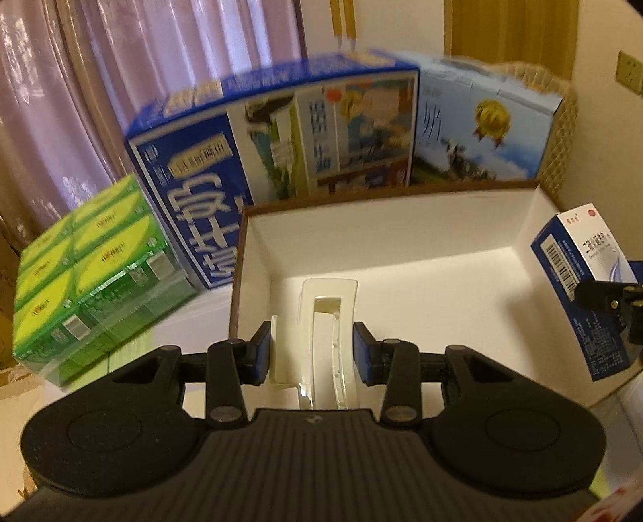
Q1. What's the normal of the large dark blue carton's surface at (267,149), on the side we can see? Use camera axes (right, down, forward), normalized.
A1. [0.32, 0.71, -0.62]

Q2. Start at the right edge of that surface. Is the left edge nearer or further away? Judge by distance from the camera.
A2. Nearer.

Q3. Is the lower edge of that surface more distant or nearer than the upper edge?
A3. More distant.

